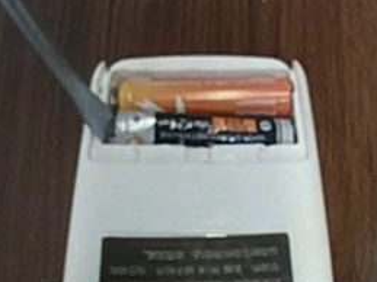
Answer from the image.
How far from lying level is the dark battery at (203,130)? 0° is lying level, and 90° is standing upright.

22°.

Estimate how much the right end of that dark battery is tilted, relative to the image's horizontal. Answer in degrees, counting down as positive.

2

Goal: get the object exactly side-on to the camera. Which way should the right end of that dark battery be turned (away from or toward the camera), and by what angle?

Turn it 1° away from the camera.

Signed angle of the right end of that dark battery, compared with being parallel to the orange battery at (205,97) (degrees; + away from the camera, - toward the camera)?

2

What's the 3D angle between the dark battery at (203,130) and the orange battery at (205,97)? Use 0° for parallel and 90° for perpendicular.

2°.

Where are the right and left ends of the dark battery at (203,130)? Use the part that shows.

(294,133) and (112,125)

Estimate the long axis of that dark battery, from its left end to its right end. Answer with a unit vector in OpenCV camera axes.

x=1.00, y=0.04, z=-0.04

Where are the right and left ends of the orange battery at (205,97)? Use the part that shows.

(292,98) and (118,95)

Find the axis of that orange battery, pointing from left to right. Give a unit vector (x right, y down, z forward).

x=1.00, y=0.03, z=-0.07

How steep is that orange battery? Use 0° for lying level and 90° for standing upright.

21°.

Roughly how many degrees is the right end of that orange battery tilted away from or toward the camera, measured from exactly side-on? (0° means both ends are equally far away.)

2° toward the camera.

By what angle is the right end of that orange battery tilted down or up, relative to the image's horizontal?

1° down.

